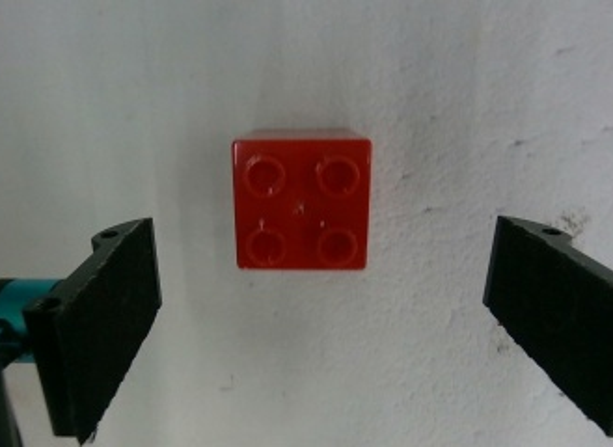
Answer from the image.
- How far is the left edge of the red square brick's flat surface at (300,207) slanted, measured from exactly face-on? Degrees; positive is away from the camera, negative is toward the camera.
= -1
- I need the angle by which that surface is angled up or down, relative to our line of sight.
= down by 13°
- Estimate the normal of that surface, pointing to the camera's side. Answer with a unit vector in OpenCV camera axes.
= (0.03, 0.27, -0.96)
